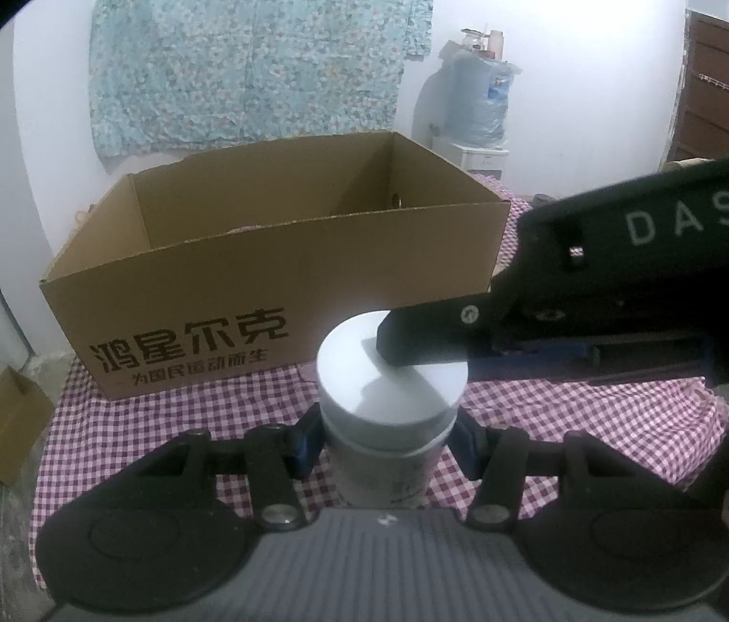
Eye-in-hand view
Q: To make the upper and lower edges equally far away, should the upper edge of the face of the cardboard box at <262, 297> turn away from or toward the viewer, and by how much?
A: Turn it 35° away from the viewer.
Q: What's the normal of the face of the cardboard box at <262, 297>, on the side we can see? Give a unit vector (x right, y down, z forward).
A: (0.31, 0.60, -0.74)
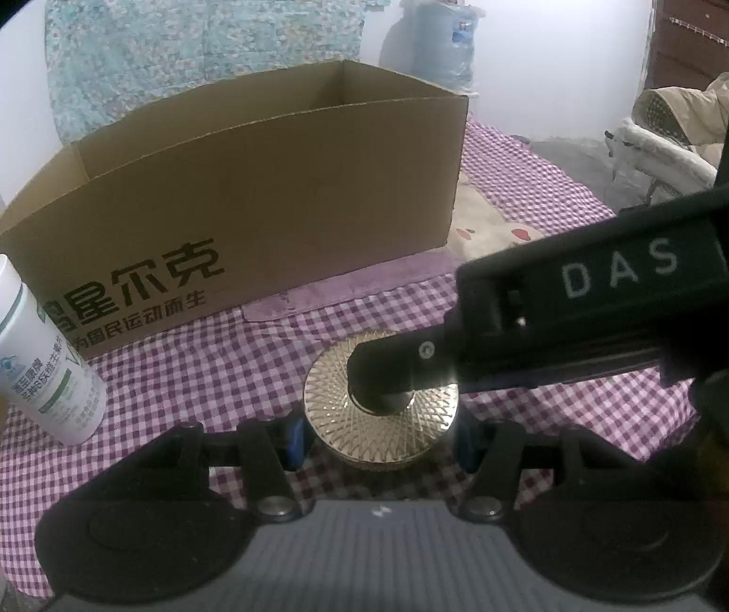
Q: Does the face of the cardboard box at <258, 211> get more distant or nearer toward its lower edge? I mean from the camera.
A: More distant.
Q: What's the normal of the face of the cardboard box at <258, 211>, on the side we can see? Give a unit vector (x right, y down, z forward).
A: (0.38, 0.65, -0.66)
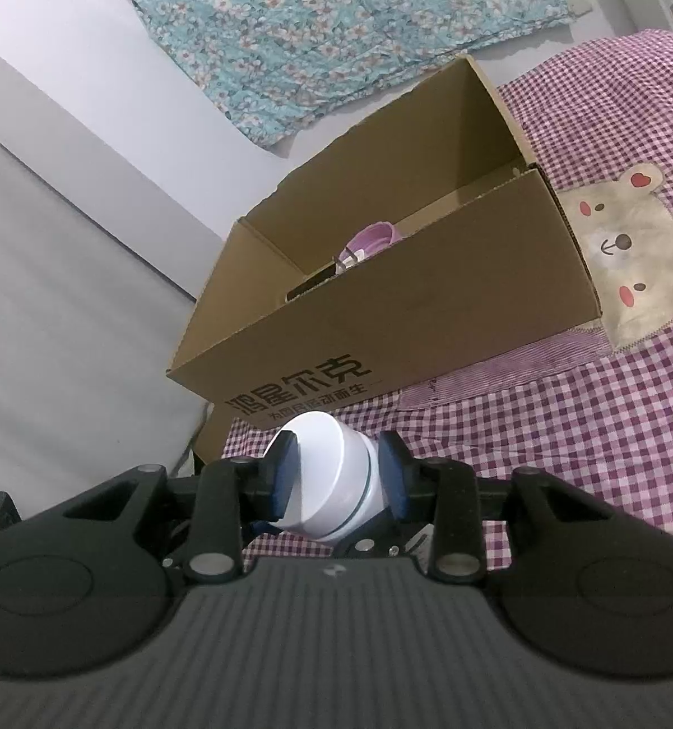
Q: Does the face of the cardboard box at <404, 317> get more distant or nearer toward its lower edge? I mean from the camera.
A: More distant.
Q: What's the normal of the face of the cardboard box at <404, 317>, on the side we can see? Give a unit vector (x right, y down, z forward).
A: (-0.11, 0.80, -0.58)
